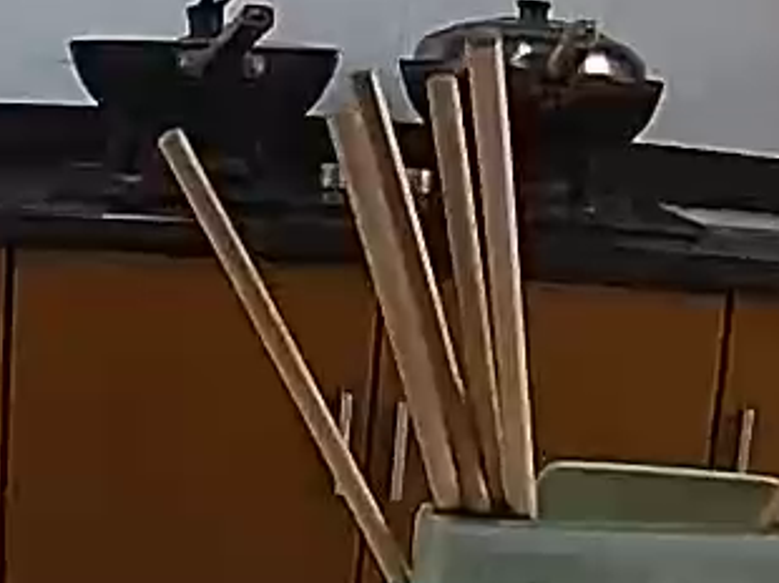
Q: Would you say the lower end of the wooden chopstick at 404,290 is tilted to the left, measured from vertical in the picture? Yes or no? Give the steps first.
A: Ends: lower 462,508; upper 343,74
Result: No
